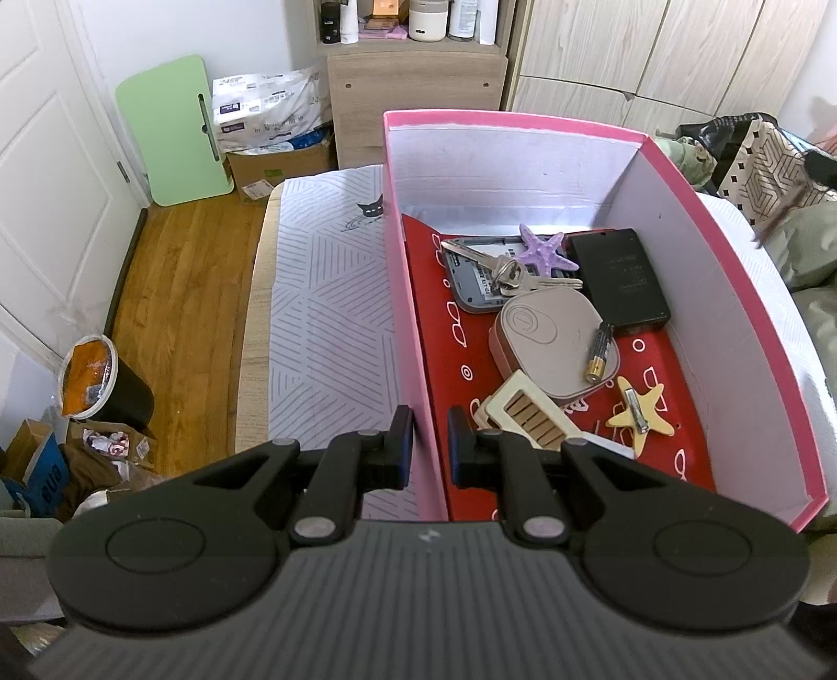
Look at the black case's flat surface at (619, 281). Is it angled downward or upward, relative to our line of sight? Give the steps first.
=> Normal (right, down, forward): x=0.00, y=-0.45, z=-0.89
Result: Up.
